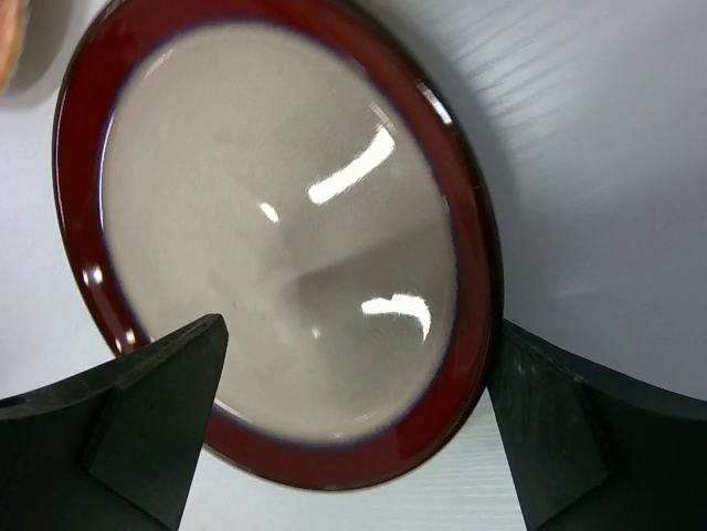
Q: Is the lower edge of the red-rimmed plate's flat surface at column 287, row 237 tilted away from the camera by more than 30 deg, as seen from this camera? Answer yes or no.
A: No.
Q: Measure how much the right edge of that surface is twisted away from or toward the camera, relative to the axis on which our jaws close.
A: Toward by 25 deg.
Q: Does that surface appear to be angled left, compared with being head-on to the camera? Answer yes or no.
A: Yes.
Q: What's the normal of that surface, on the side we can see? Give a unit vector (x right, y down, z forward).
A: (-0.43, 0.31, -0.85)
